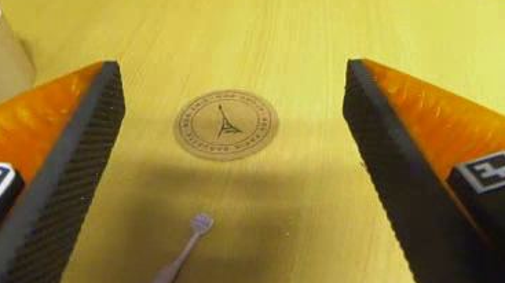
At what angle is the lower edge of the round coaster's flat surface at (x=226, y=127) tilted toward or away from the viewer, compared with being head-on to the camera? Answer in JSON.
{"direction": "toward", "degrees": 32}
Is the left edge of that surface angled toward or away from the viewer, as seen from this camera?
Away.
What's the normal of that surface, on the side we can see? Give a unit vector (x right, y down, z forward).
[-0.09, -0.49, -0.86]
